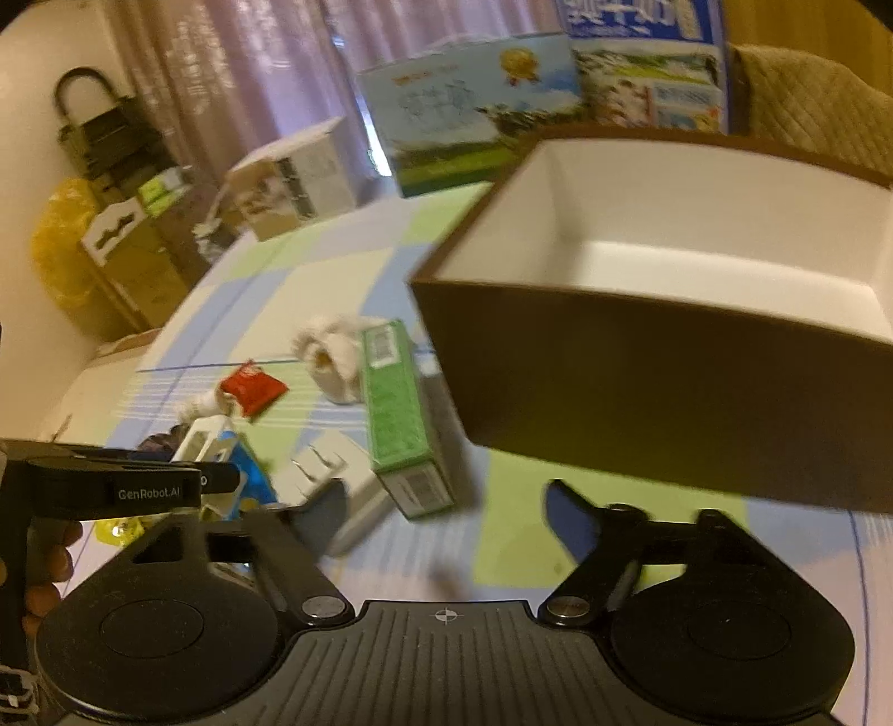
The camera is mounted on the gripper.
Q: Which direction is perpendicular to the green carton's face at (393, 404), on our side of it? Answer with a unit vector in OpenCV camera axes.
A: x=-0.27, y=-0.70, z=-0.66
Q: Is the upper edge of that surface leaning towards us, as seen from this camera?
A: no
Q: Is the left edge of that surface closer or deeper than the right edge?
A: deeper
